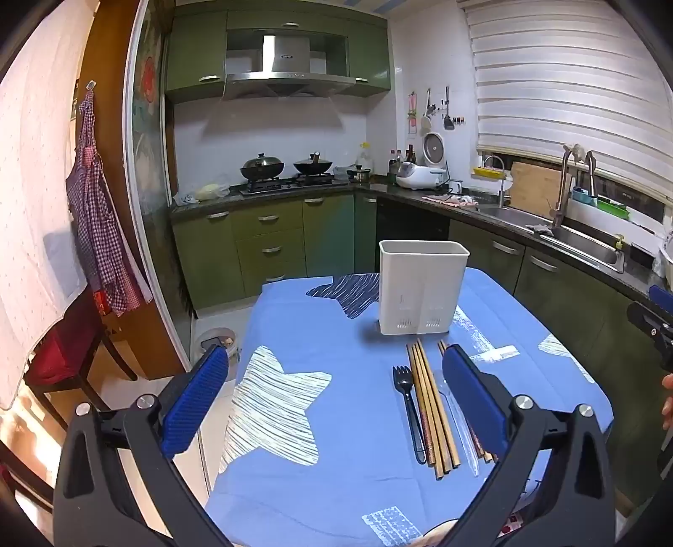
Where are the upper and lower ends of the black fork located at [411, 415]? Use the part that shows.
[398, 365] and [423, 464]
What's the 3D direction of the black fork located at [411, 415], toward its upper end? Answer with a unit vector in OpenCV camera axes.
[-0.04, -0.48, 0.88]
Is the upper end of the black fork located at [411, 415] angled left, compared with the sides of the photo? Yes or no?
yes
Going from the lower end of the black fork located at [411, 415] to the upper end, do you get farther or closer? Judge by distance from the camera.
farther
